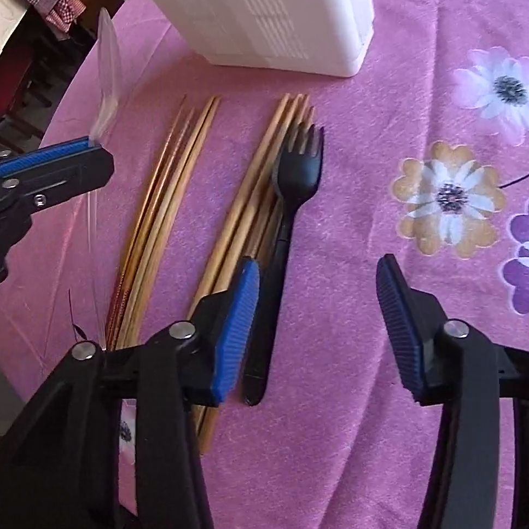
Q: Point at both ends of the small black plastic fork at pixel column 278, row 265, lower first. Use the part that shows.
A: column 249, row 405 and column 309, row 123
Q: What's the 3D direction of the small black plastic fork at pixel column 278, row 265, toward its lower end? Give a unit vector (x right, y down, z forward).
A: (-0.21, 0.98, 0.04)
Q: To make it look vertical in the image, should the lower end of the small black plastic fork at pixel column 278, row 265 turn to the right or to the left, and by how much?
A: Turn it 12° right.
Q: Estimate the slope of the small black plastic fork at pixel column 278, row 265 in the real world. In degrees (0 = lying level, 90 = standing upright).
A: 6°.
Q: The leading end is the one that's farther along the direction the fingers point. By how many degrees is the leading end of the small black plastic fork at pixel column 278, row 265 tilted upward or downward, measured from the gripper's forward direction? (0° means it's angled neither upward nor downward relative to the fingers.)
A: 63° up.
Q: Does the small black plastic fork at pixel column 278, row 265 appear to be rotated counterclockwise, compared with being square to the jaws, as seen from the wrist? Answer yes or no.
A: No.
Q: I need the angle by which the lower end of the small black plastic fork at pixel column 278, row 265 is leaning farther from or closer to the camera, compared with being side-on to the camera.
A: 3° farther.
